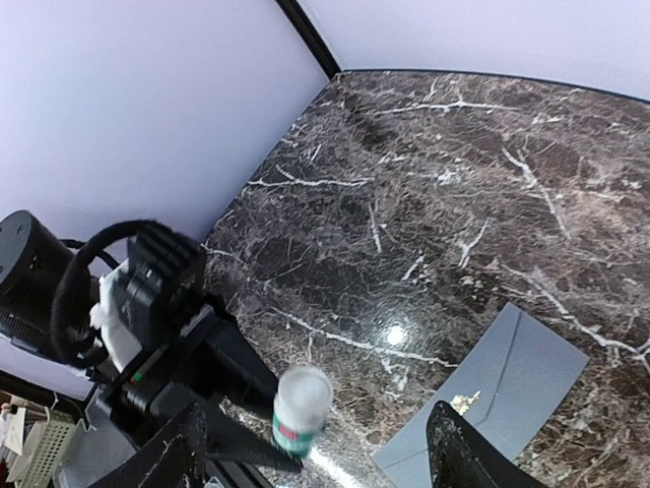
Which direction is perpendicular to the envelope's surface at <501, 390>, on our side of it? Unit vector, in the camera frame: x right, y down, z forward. x=-0.46, y=-0.51, z=-0.72
